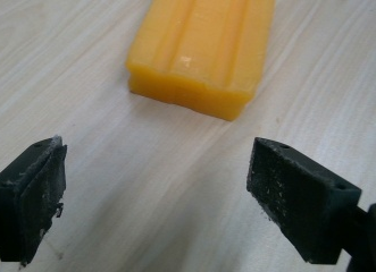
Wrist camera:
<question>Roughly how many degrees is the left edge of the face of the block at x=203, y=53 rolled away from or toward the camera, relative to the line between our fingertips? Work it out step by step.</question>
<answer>Normal (right, down, forward): [0.17, -0.38, -0.91]
Line between the fingertips: [0.98, 0.00, 0.21]
Result: away by 1°</answer>
